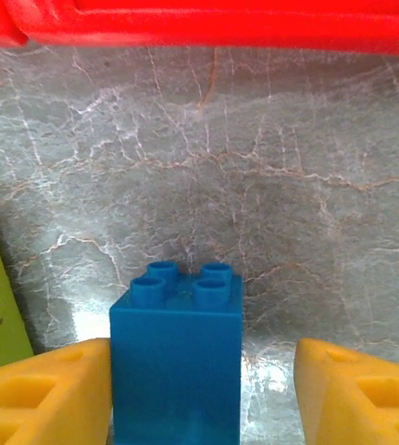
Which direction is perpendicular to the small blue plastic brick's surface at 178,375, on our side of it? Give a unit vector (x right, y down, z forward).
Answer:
x=-0.12, y=0.11, z=-0.99
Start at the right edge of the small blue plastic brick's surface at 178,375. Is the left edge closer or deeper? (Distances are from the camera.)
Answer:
deeper
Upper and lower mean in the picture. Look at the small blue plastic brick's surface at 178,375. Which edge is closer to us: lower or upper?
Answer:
the upper edge
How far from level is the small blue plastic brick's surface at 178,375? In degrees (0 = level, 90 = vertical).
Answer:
1°
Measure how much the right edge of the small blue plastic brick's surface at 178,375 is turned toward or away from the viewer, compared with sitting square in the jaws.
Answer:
toward the viewer by 6°
